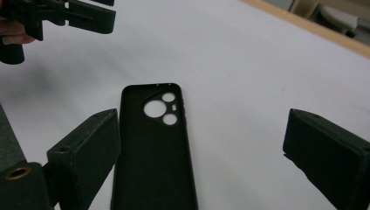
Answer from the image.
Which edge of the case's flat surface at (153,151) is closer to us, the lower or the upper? The lower edge
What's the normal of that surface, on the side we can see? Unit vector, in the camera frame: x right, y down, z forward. [0.06, -0.62, -0.79]
